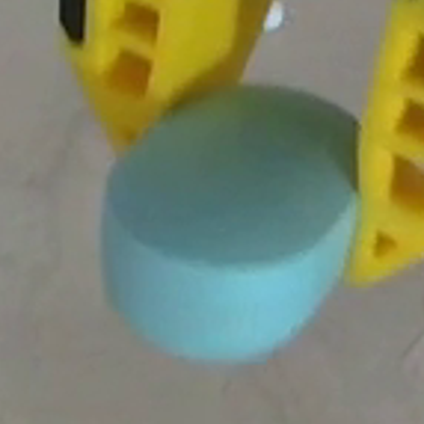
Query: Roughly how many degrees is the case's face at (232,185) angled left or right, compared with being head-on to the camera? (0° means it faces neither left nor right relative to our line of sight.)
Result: 4 degrees right.
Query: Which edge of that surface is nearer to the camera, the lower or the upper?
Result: Lower.
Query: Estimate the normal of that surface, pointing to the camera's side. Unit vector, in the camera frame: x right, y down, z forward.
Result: [0.04, -0.71, -0.70]
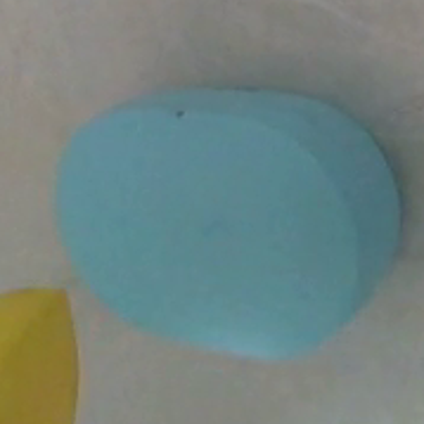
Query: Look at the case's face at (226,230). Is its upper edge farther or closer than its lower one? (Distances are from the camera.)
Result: Closer.
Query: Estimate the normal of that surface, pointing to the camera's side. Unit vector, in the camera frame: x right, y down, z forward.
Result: [-0.56, 0.32, -0.77]
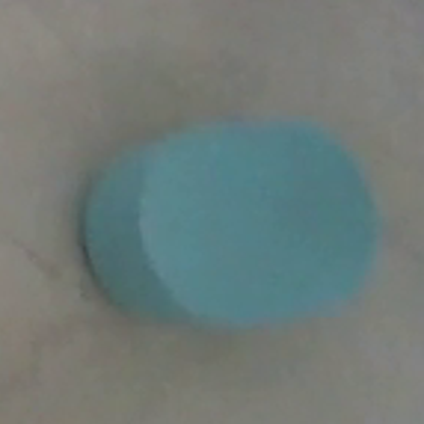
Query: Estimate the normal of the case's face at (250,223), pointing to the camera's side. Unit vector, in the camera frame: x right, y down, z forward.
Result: [0.62, -0.13, -0.77]
